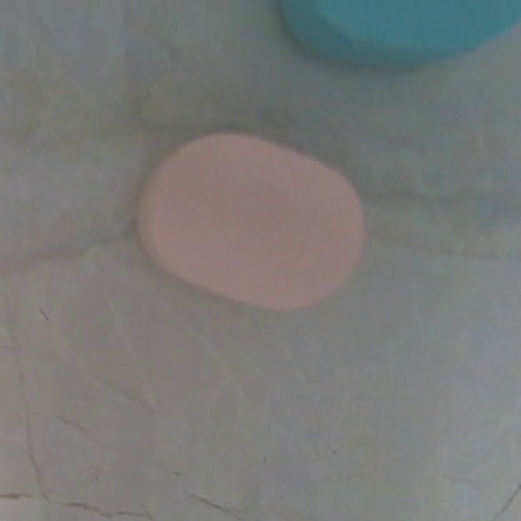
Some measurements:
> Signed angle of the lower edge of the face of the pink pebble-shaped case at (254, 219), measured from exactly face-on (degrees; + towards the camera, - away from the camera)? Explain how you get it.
Normal (right, down, forward): x=0.32, y=0.09, z=-0.94
Result: -2
